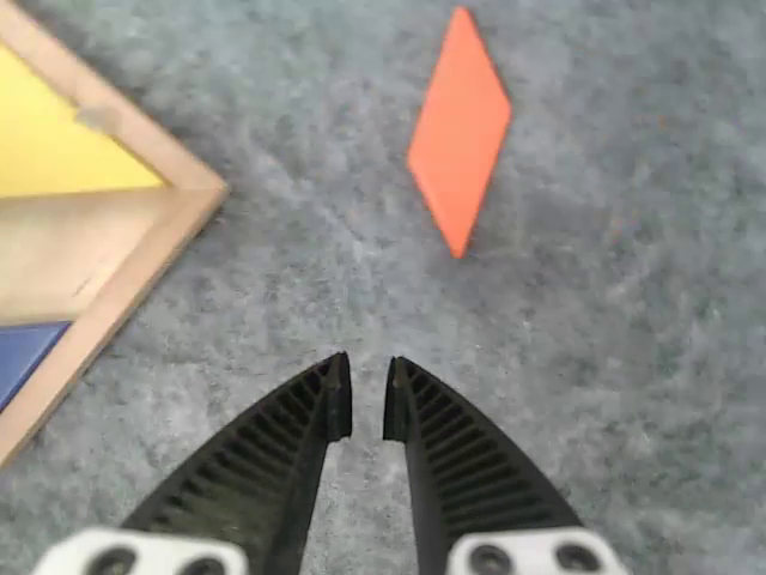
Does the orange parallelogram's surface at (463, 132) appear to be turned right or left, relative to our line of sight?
Right
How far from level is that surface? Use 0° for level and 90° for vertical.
3°
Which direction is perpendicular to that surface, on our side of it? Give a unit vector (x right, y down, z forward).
[0.07, 0.12, -0.99]
